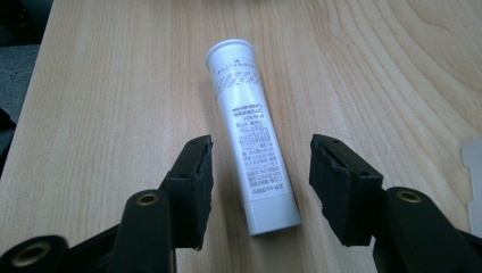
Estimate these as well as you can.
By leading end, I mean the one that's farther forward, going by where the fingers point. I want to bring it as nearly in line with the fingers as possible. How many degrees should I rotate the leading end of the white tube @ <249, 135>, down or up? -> turn it 50 degrees down
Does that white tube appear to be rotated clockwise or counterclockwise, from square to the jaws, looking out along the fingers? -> counterclockwise
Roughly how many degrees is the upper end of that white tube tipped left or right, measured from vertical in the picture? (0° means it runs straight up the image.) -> 15 degrees left
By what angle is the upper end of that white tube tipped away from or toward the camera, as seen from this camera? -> 25 degrees away
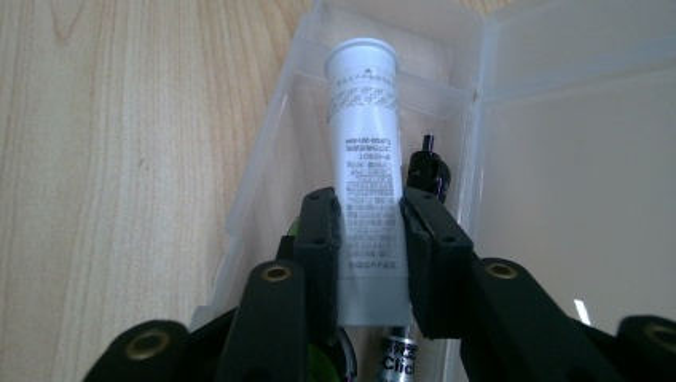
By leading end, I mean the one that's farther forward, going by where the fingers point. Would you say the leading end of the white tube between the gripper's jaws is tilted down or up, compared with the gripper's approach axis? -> up
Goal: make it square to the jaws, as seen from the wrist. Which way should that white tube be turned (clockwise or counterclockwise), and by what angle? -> turn it 3 degrees clockwise
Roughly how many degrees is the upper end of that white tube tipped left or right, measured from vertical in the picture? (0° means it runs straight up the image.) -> 4 degrees left
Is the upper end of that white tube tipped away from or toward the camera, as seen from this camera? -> away
